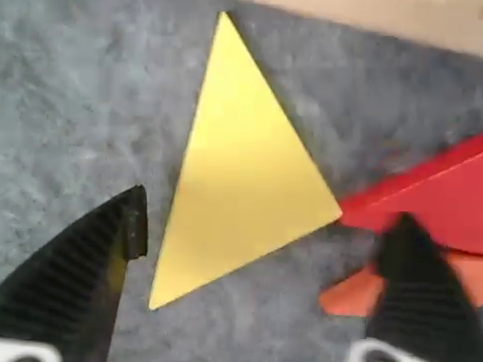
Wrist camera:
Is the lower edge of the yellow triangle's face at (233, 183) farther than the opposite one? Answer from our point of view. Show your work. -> Normal (right, down, forward): (0.15, 0.46, -0.87)
Result: Yep
